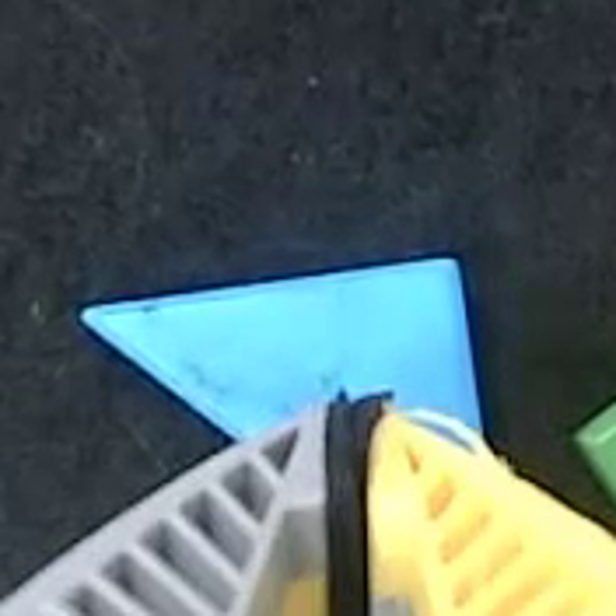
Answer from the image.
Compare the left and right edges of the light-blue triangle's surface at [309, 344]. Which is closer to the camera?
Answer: The right edge
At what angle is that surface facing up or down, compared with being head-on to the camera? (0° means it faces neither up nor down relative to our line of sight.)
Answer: 0°
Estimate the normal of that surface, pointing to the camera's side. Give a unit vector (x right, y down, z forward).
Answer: [-0.19, -0.03, -0.98]
